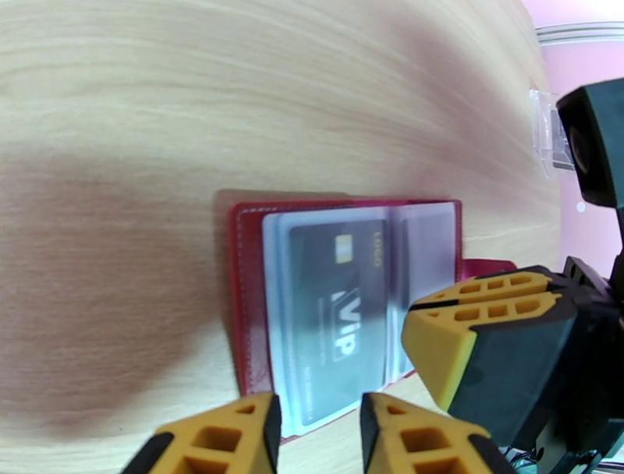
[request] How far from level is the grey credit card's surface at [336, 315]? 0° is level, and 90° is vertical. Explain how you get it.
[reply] Normal (right, down, forward): (0.59, 0.05, -0.80)
Up: (0.60, 0.05, -0.80)
Result: 0°.
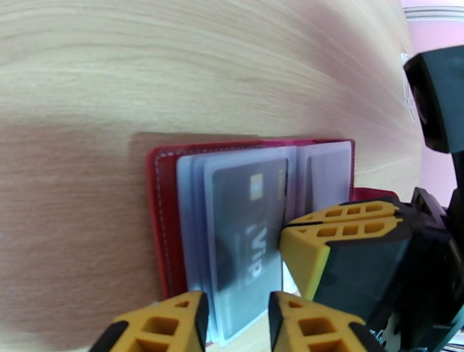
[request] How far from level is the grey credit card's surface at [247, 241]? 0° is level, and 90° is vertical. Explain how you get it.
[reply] Normal (right, down, forward): (0.68, 0.09, -0.73)
Up: (0.60, 0.11, -0.79)
Result: 6°.
